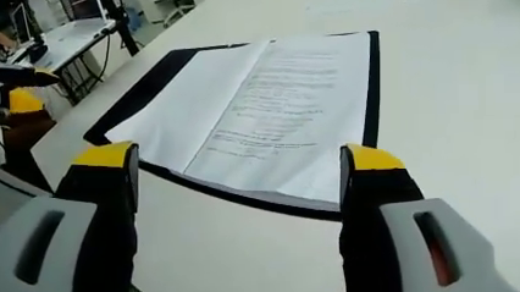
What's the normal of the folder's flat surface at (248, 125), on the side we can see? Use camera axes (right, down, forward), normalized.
x=-0.30, y=-0.64, z=-0.71
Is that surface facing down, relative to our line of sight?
no
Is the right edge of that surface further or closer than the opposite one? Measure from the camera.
closer
